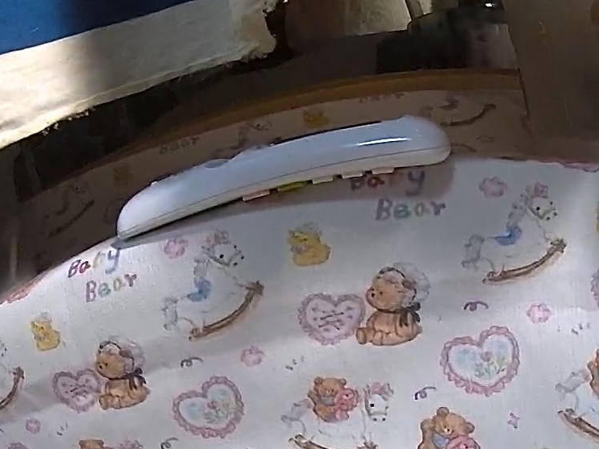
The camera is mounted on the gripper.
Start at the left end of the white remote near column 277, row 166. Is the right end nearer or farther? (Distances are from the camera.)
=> nearer
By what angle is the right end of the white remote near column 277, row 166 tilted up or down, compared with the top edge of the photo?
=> 14° up
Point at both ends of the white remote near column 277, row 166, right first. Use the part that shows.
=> column 449, row 139 and column 114, row 224
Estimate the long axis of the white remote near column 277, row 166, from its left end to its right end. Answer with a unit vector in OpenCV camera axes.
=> (0.95, -0.19, -0.25)
